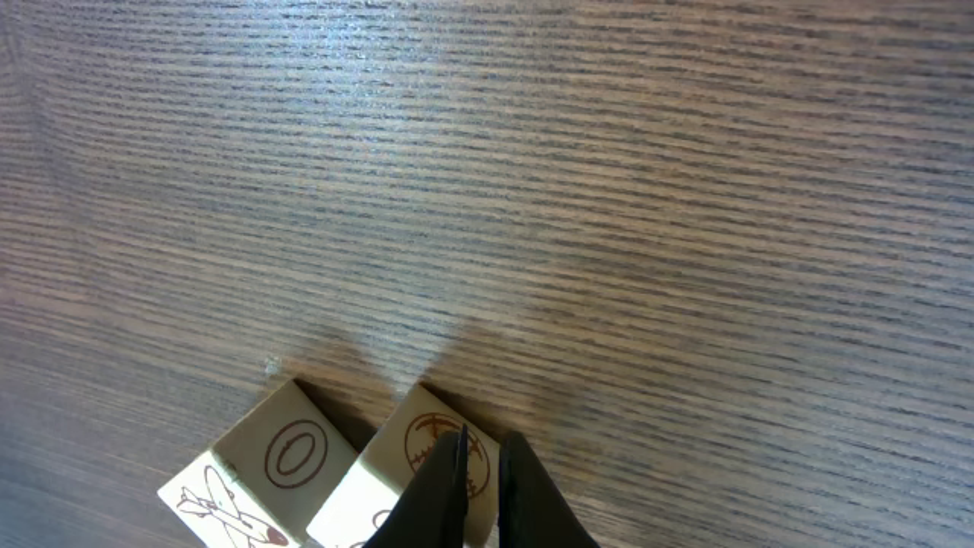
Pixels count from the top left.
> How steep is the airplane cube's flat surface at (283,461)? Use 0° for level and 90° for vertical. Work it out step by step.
Normal (right, down, forward): [0.70, -0.54, -0.47]
Up: [-0.28, 0.35, -0.89]
Result: 88 deg.
